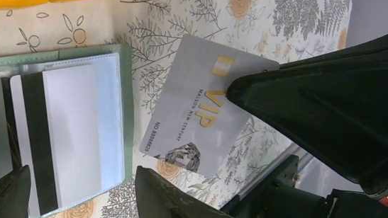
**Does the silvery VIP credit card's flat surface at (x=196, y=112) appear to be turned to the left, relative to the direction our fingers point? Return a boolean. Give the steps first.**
Normal (right, down, forward): x=-0.02, y=0.42, z=-0.91
Fingers: x=-0.22, y=-0.71, z=0.67
Result: True

